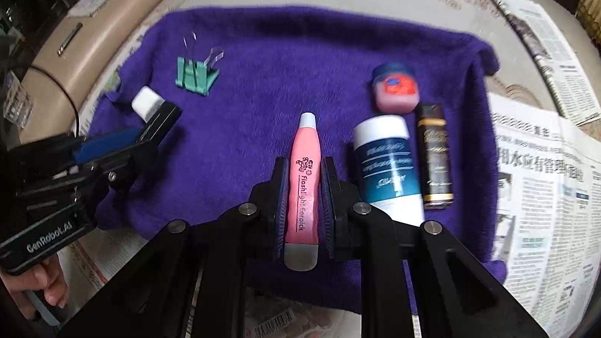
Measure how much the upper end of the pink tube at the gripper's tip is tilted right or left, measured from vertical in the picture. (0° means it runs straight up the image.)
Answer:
3° right.
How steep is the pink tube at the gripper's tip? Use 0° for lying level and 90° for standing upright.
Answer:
2°.
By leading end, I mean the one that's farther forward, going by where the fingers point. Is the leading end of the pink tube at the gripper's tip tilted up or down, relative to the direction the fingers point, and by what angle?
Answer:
41° up.
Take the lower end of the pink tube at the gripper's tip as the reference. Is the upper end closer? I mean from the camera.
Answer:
No.
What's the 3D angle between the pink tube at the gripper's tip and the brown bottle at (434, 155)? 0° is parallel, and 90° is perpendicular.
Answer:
6°.
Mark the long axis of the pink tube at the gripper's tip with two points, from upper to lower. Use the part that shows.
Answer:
(307, 112) and (299, 271)
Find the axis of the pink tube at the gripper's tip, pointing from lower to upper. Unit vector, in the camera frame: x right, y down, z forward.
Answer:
(0.06, -0.95, 0.32)
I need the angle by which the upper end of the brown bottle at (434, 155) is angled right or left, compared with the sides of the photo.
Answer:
4° left.
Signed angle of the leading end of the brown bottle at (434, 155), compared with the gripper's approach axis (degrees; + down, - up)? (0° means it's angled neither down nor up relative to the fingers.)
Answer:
-46
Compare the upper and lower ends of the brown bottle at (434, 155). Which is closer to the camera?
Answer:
The lower end.
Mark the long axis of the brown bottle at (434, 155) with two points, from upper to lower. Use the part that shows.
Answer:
(428, 102) and (435, 208)
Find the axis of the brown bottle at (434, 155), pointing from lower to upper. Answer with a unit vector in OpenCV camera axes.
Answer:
(0.14, -0.96, 0.24)
